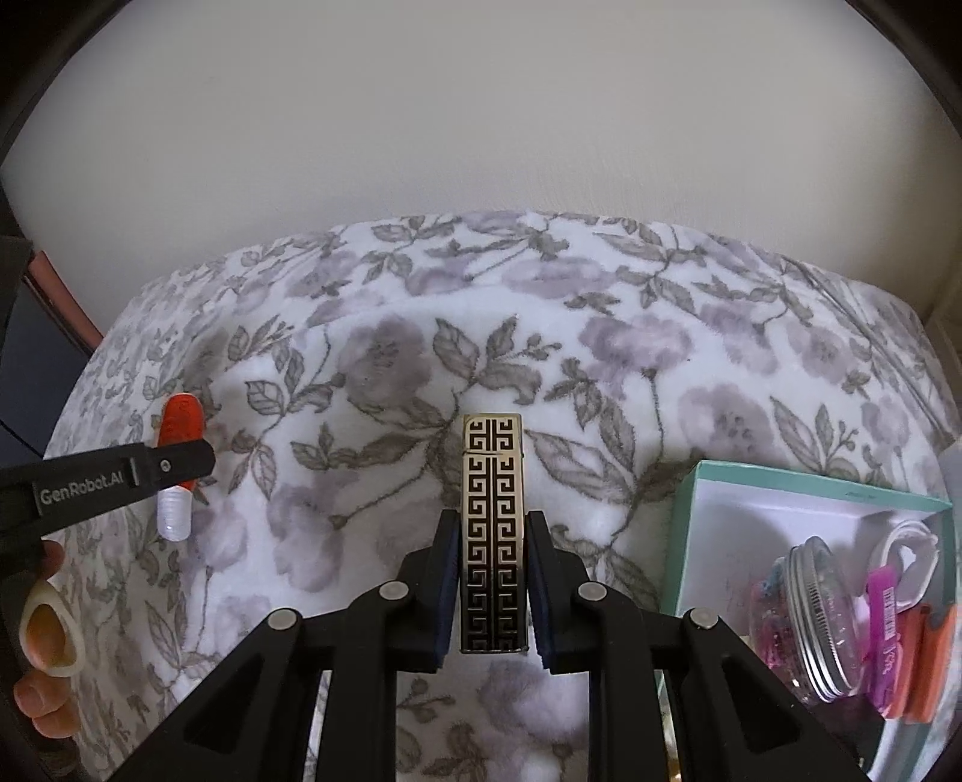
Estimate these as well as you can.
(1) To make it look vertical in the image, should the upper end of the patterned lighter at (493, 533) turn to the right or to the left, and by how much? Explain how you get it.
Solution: Ends: upper (493, 414); lower (493, 652)
Result: 0°
